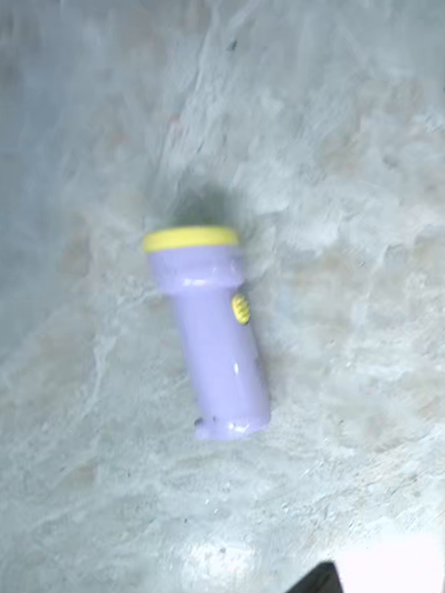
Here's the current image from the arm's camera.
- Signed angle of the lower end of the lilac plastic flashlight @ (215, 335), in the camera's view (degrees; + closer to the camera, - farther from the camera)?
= -4
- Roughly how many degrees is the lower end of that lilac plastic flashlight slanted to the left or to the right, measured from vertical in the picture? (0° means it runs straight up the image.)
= to the right by 16°
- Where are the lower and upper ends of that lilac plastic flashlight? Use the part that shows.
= (244, 436) and (184, 227)
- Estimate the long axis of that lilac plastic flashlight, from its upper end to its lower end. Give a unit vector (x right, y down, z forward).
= (0.21, 0.98, -0.01)
